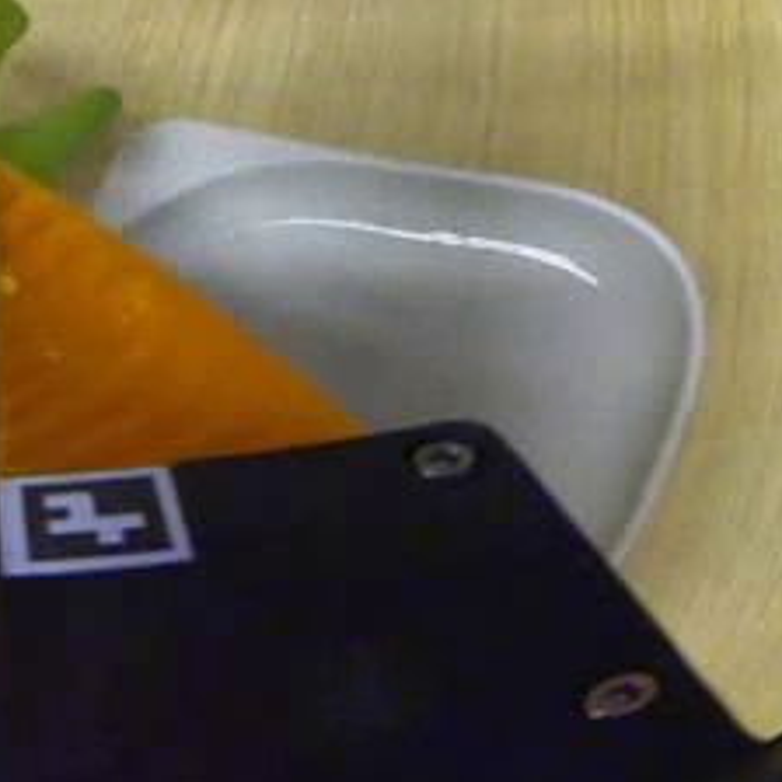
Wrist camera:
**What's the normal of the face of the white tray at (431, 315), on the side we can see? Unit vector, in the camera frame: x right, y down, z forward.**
(0.10, -0.08, -0.99)

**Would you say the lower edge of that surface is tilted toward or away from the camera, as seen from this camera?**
toward

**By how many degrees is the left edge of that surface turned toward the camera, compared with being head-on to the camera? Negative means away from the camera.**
8

